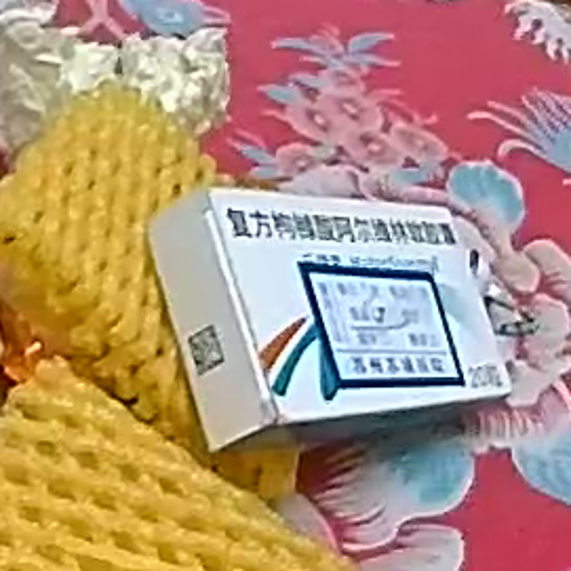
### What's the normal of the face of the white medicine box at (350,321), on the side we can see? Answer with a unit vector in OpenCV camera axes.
(0.70, -0.40, -0.59)

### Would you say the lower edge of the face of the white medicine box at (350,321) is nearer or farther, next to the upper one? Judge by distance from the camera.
Nearer

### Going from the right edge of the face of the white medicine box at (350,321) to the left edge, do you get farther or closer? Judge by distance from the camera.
Closer

